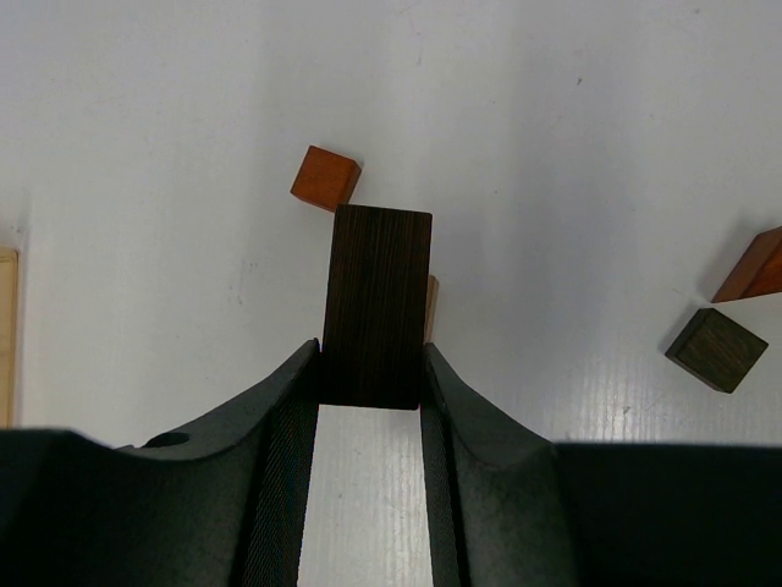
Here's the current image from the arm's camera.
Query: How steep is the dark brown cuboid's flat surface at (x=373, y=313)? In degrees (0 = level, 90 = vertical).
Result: 12°
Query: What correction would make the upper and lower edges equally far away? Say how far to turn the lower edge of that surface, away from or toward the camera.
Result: turn it away from the camera by 4°
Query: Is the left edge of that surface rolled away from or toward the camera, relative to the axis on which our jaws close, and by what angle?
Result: toward the camera by 2°
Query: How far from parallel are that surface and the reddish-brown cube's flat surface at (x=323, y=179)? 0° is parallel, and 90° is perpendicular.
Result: 10°
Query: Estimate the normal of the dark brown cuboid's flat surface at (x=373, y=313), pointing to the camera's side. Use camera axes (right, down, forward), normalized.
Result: [0.03, -0.12, -0.99]
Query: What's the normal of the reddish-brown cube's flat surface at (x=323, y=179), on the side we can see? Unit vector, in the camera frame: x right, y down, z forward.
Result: [-0.15, -0.11, -0.98]
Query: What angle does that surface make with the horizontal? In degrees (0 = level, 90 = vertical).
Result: 2°
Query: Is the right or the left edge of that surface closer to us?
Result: the right edge
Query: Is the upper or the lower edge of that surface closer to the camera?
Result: the lower edge
